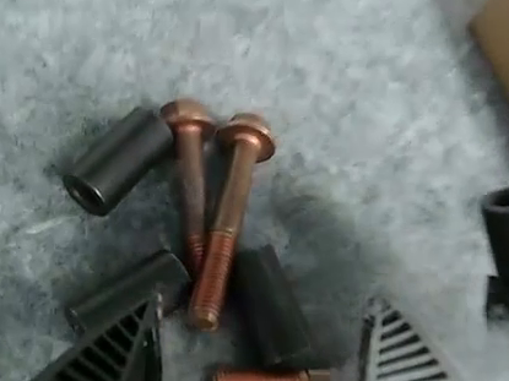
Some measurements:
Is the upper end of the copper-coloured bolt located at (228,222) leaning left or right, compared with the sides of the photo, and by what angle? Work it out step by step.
Ends: upper (257,115); lower (200,328)
Result: 15° right.
